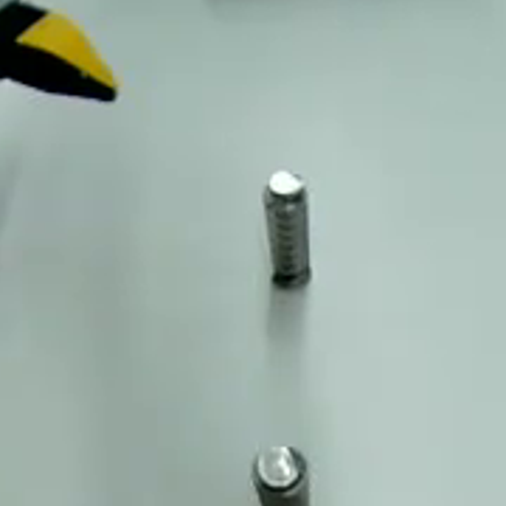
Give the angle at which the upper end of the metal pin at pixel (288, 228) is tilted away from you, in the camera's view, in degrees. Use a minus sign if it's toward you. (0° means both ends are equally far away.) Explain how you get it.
Ends: upper (283, 172); lower (293, 285)
Axis, lower to upper (right, down, forward): [-0.12, -0.64, -0.76]
Result: -48
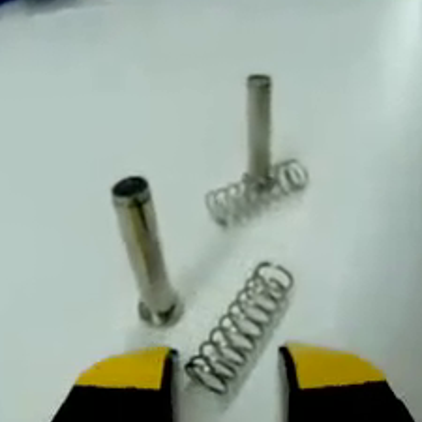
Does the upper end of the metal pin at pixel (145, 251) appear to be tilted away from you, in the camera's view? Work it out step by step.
Ends: upper (128, 177); lower (164, 325)
Axis, lower to upper (right, down, forward): [-0.07, -0.77, -0.63]
Result: no
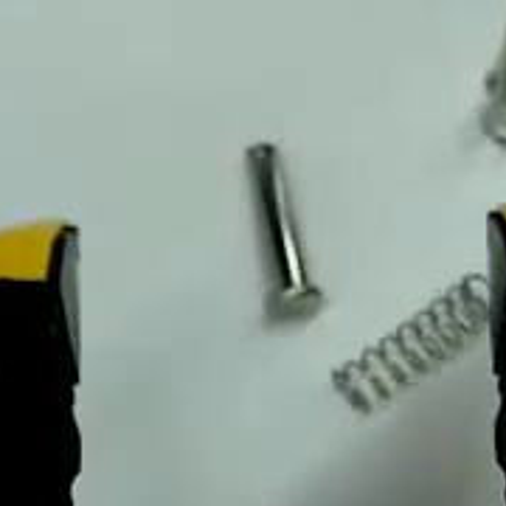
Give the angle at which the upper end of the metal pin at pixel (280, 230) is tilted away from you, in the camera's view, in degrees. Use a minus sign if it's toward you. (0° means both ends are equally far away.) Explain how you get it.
Ends: upper (264, 142); lower (297, 318)
Axis, lower to upper (right, down, forward): [-0.14, -0.91, 0.40]
Result: 26
